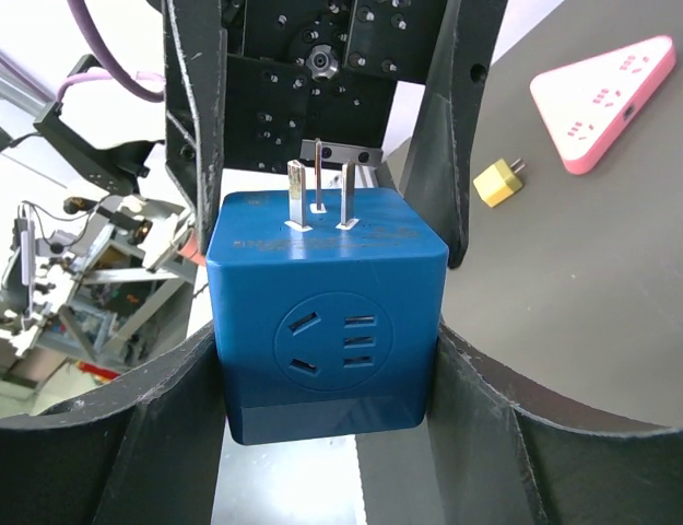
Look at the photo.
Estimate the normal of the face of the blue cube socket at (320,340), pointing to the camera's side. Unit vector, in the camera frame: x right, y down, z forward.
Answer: (0.14, 0.42, -0.90)
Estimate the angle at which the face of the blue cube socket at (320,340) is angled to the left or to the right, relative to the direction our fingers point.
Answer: To the right by 8 deg
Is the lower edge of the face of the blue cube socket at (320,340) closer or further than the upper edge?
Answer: Further
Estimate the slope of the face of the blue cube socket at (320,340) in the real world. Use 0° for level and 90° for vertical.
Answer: 79 deg
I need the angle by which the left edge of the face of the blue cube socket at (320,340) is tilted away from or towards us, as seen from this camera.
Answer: Towards us by 7 deg
